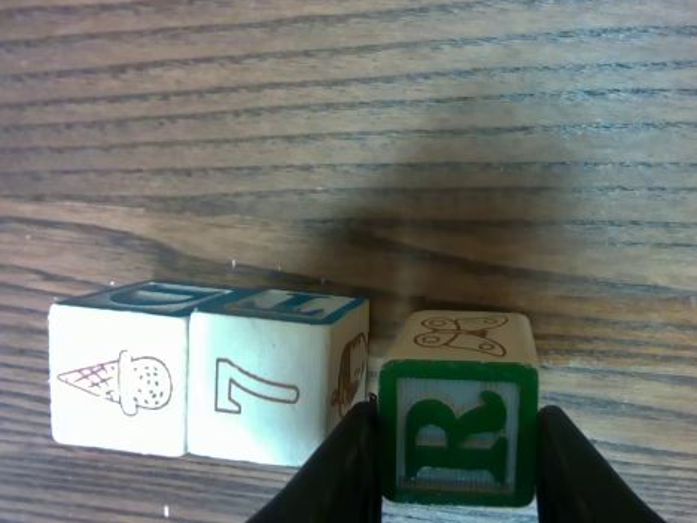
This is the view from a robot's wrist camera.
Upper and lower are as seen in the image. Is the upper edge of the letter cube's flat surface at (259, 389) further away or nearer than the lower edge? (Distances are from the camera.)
Nearer

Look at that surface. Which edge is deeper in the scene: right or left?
Left

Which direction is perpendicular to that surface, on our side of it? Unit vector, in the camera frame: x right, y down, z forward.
[-0.29, 0.08, -0.95]

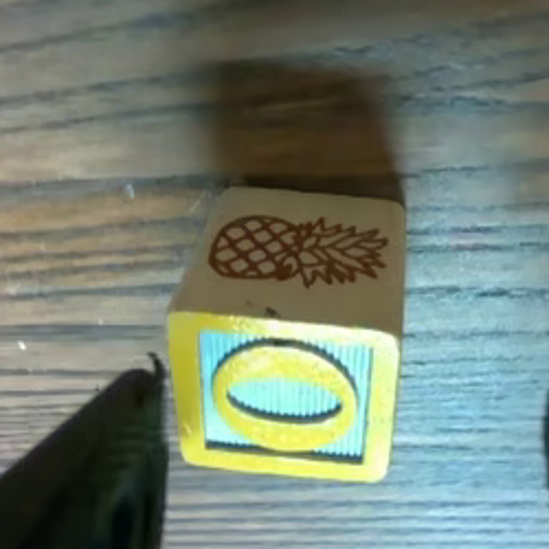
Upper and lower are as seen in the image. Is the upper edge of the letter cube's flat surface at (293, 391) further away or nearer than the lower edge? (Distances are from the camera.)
Nearer

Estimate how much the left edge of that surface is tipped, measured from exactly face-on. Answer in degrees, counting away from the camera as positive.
13

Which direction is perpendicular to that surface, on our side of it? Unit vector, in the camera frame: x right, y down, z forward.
[-0.19, 0.54, -0.82]

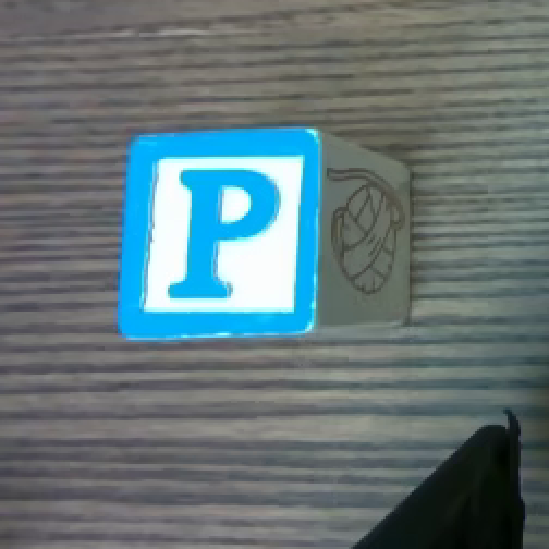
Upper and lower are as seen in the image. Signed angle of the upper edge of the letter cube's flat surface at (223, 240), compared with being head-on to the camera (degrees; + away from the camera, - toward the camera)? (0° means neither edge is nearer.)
6

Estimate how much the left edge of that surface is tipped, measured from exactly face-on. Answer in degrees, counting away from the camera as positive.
34

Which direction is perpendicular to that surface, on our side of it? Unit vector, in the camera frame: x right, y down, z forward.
[-0.52, -0.05, -0.86]

